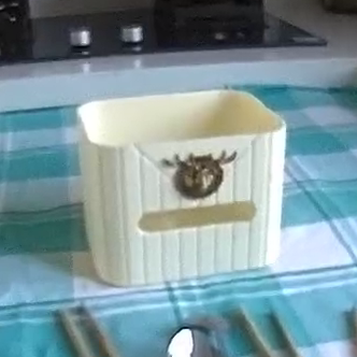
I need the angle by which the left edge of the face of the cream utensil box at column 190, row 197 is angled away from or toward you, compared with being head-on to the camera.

toward me by 16 degrees

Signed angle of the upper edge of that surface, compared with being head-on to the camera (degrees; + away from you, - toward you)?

-26

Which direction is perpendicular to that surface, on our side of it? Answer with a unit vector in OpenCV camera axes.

x=0.24, y=0.39, z=-0.89

